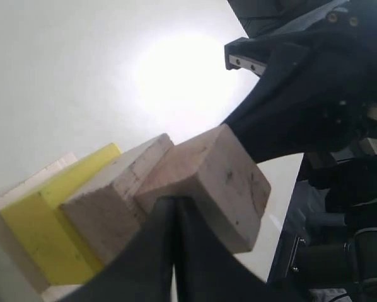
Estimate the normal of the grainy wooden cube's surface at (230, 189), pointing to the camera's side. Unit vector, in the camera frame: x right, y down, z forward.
(0.72, -0.36, -0.60)
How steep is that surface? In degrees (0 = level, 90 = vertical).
2°
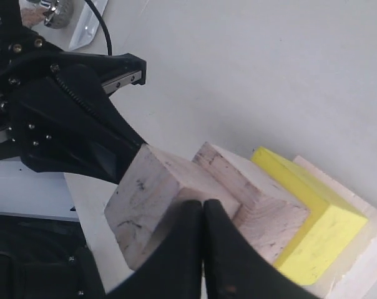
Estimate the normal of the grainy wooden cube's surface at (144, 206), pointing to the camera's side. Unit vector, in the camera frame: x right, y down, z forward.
(-0.70, -0.22, -0.68)
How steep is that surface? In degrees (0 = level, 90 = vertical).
3°
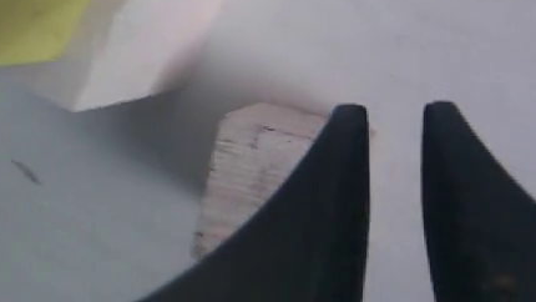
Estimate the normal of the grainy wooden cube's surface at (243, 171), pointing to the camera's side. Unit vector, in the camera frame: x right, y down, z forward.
(-0.25, 0.18, -0.95)
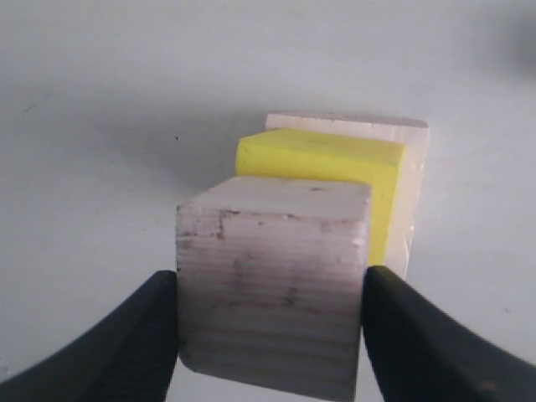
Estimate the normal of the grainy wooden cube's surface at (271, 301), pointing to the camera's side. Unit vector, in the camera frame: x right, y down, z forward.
(-0.20, 0.21, -0.96)
